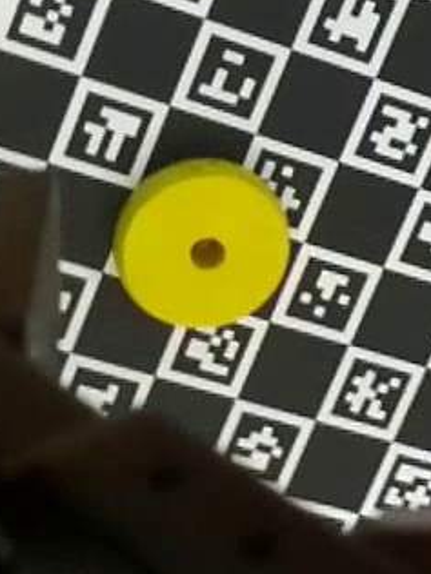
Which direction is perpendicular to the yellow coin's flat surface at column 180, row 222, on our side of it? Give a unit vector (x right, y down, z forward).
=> (0.20, 0.41, -0.89)
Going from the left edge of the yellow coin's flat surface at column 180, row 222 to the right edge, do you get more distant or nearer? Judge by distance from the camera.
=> more distant
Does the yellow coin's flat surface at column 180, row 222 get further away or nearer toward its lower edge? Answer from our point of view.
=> further away
